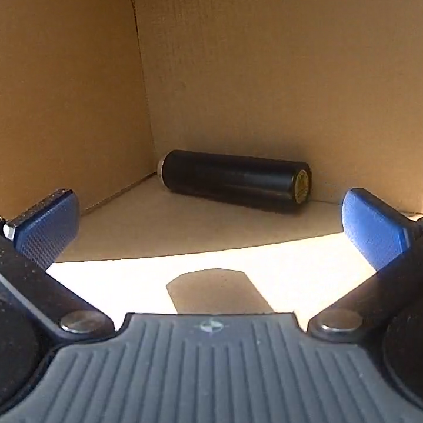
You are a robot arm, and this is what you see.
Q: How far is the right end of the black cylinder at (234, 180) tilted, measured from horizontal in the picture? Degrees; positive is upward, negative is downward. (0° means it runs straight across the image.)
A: -10
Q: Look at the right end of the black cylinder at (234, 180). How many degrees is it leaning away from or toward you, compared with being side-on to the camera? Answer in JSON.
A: {"direction": "toward", "degrees": 29}
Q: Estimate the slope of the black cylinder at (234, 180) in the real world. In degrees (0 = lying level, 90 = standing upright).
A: 0°
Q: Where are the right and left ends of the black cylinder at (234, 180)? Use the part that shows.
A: (310, 192) and (158, 165)
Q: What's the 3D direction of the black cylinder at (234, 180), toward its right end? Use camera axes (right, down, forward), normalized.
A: (0.84, 0.20, -0.50)
